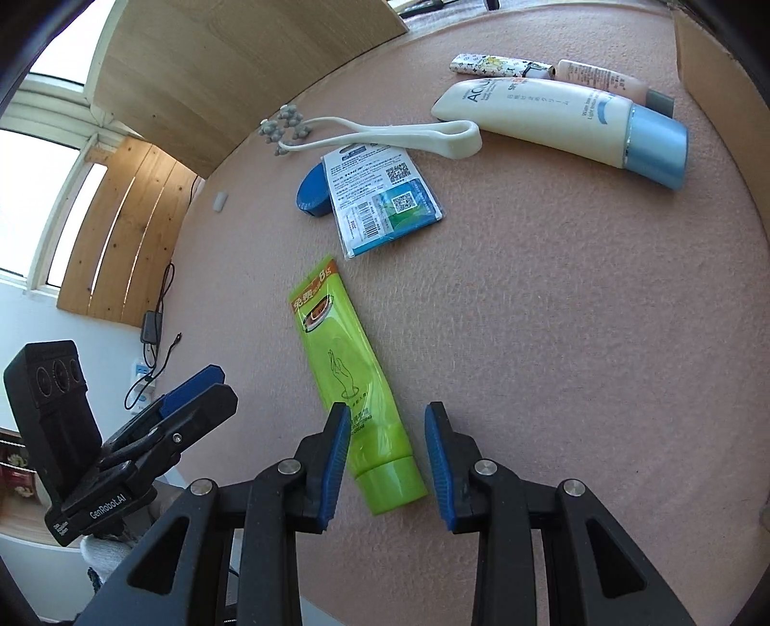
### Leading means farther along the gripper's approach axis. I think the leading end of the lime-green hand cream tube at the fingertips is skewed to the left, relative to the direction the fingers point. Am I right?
yes

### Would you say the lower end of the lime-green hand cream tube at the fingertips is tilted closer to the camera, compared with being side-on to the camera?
yes

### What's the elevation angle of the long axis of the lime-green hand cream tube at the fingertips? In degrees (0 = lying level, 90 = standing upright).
4 degrees

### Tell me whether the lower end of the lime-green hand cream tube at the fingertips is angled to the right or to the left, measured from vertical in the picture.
to the right

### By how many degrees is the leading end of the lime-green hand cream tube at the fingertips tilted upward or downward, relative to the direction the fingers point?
38 degrees upward

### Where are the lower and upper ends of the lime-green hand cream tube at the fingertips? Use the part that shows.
(407,503) and (303,265)

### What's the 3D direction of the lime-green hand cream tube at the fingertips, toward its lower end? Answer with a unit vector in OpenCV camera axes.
(0.41, 0.69, -0.60)

